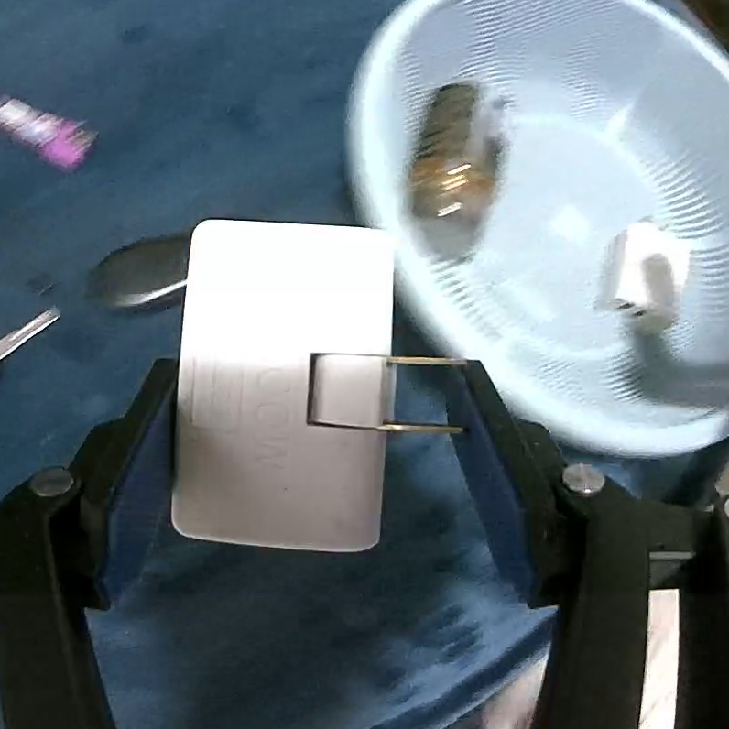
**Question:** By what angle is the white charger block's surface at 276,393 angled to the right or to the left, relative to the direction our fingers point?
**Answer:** 0 degrees

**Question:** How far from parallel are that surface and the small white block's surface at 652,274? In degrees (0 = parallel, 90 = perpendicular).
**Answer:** 8 degrees

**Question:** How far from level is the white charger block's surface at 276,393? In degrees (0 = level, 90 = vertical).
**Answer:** 12 degrees

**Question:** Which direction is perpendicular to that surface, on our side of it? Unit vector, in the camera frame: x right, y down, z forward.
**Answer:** [0.09, -0.02, -1.00]

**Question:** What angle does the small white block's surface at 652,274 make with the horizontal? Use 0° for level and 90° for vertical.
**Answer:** 5 degrees

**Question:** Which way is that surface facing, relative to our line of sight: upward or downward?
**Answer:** Up

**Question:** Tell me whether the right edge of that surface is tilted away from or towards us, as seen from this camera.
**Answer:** Away

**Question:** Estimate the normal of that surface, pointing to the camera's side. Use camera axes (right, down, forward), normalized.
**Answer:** [0.10, -0.15, -0.98]

